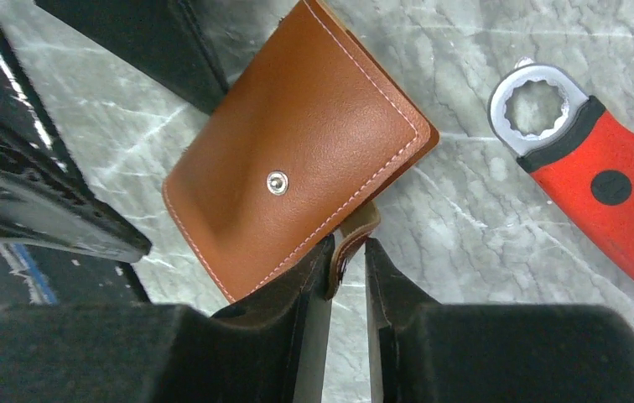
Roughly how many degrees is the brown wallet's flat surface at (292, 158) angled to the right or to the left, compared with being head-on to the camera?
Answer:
34 degrees left
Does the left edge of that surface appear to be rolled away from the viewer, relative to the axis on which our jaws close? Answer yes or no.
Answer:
yes
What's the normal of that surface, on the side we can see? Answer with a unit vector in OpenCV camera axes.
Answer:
(-0.50, 0.08, -0.86)
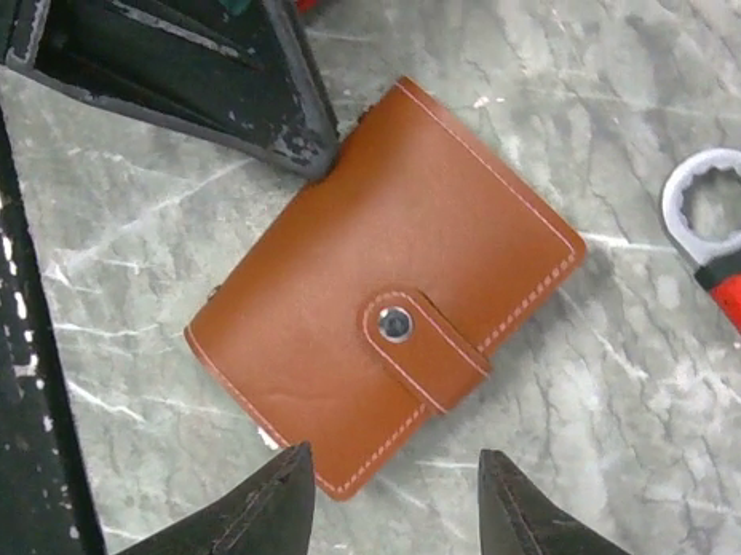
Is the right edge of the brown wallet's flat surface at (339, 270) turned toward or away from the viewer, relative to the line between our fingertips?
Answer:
toward
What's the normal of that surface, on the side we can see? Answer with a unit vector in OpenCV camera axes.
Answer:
(-0.26, -0.08, -0.96)
